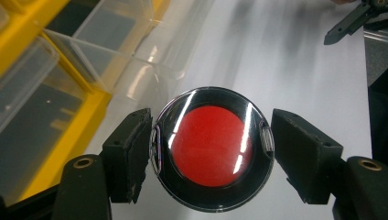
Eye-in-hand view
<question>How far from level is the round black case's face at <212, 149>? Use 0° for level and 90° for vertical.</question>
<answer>8 degrees</answer>
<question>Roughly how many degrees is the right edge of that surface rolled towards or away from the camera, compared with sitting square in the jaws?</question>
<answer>away from the camera by 1 degree</answer>
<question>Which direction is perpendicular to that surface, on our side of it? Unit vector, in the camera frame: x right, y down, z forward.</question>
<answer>x=0.01, y=-0.31, z=-0.95</answer>
